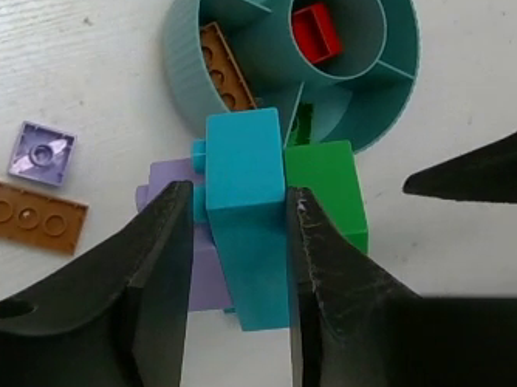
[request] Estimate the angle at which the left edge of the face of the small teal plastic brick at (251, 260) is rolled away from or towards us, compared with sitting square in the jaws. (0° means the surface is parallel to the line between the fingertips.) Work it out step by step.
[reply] Normal (right, down, forward): [0.07, 0.79, -0.61]
Line between the fingertips: [1.00, 0.00, -0.02]
Result: towards us by 5 deg
